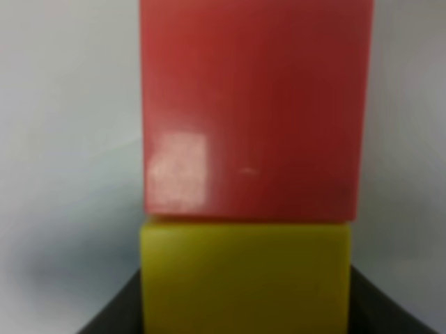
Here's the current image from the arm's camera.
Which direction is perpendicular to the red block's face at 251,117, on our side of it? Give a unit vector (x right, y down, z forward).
(-0.03, 0.15, -0.99)

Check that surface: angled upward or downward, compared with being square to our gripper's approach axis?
Up

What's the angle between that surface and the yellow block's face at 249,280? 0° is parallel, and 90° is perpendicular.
1 deg

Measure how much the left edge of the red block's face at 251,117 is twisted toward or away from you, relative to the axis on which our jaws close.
2 deg away

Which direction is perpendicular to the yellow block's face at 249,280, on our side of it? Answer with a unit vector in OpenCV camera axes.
(-0.02, 0.13, -0.99)

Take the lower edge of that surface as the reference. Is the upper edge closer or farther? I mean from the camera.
Closer

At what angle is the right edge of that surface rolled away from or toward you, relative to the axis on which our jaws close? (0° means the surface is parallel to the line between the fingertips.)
2 deg toward

